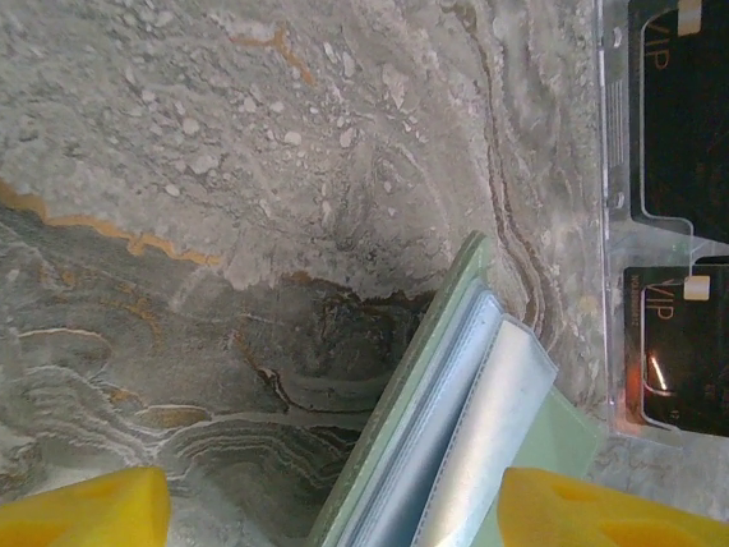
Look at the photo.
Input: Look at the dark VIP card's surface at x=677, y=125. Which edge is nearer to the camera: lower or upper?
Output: Upper.
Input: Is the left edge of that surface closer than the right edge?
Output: No.
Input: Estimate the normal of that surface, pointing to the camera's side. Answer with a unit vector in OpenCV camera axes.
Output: x=-0.85, y=0.30, z=-0.44
